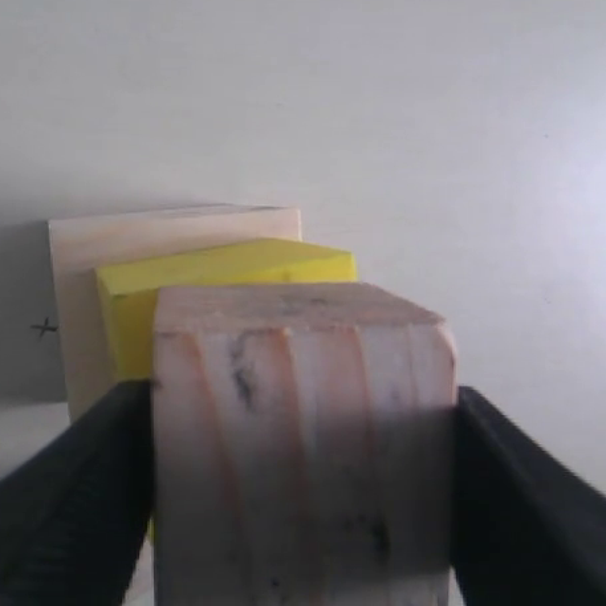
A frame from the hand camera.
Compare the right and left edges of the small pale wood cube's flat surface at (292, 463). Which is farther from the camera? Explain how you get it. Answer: Normal (right, down, forward): [0.20, 0.15, -0.97]
Result: The right edge
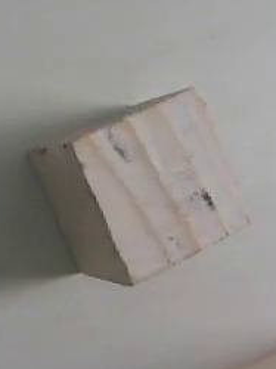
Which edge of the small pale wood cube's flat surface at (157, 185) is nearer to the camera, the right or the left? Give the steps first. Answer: Normal (right, down, forward): [0.42, -0.07, -0.90]
Result: The left edge
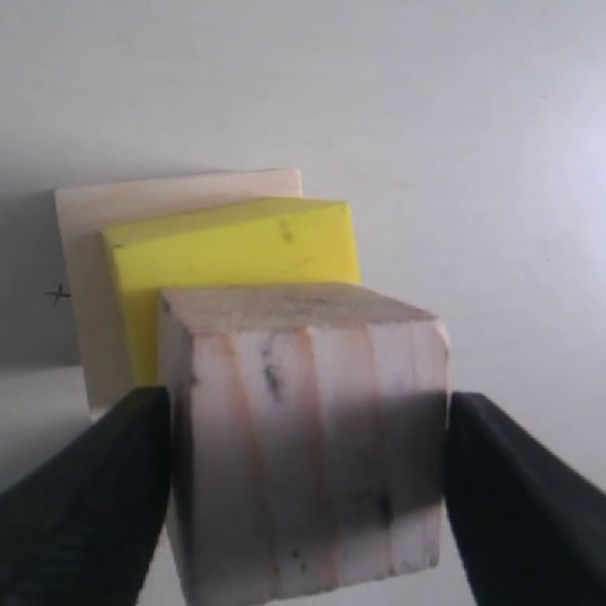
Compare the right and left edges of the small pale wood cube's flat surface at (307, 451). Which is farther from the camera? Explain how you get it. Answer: Normal (right, down, forward): [0.29, 0.13, -0.95]
Result: The right edge
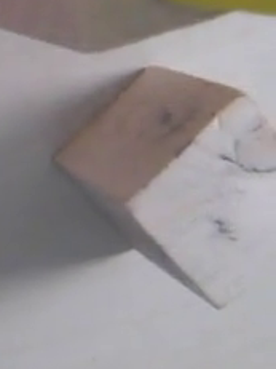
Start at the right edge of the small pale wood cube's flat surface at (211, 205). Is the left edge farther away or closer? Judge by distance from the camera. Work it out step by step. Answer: Normal (right, down, forward): [0.49, 0.27, -0.83]
Result: Closer
